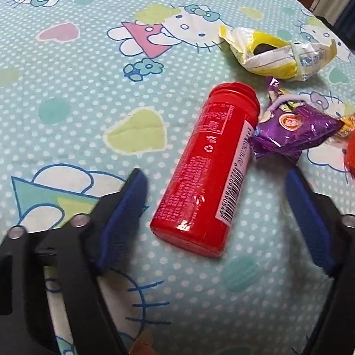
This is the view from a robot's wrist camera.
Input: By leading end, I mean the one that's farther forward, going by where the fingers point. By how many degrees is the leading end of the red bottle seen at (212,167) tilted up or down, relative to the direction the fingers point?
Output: up by 34°
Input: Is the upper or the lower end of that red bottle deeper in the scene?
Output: the upper end
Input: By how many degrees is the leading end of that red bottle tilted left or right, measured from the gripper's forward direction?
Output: right by 17°
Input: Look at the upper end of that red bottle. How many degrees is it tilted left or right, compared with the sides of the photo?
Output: right by 16°
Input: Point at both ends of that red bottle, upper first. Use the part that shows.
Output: (236,81) and (187,251)
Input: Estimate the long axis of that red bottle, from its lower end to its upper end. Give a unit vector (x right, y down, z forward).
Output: (0.32, -0.86, 0.39)
